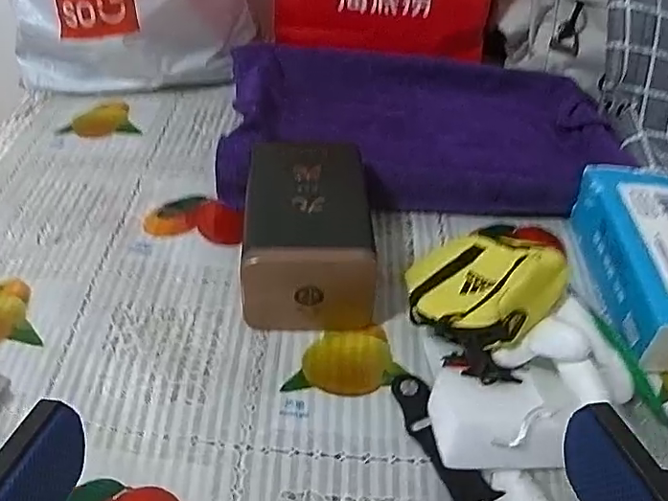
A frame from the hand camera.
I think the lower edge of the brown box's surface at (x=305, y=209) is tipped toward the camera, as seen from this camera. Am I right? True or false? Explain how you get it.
Normal (right, down, forward): (0.05, -0.71, -0.71)
Result: True.
